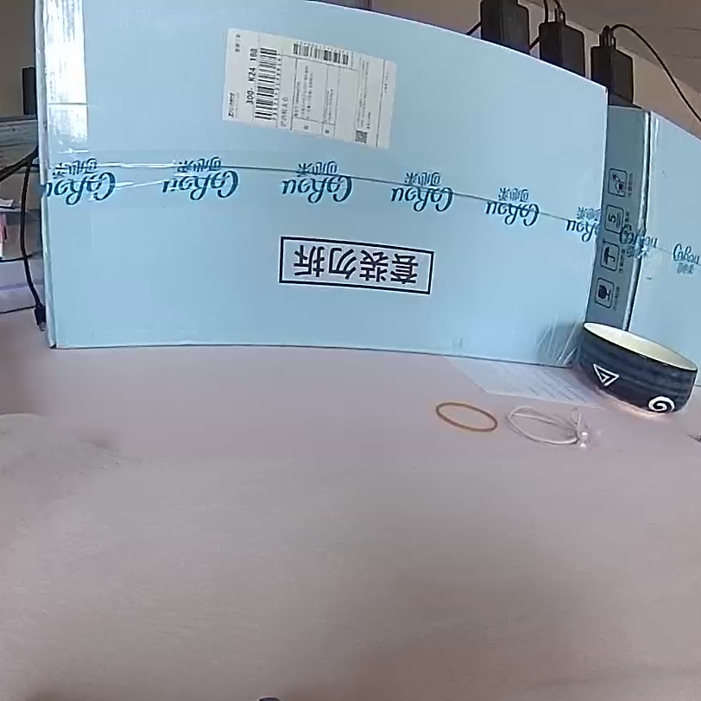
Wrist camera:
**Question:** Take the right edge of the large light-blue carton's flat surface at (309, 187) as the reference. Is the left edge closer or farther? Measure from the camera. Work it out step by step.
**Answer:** Normal (right, down, forward): x=0.35, y=0.29, z=-0.89
Result: Closer

